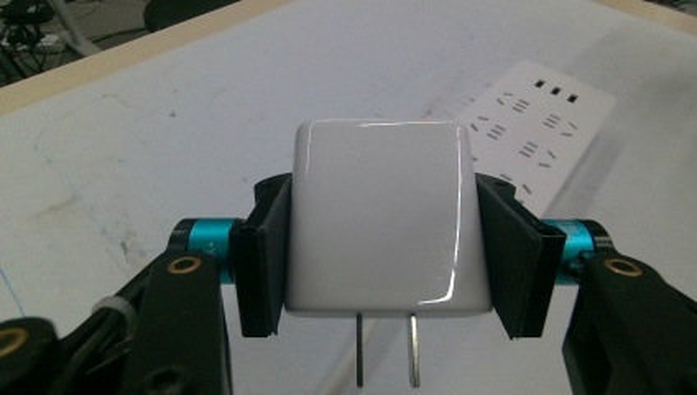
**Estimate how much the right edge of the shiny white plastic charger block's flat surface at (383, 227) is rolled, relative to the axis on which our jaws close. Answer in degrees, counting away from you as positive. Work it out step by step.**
Normal (right, down, forward): x=-0.03, y=-0.34, z=-0.94
Line between the fingertips: x=1.00, y=0.01, z=0.00
Result: -2

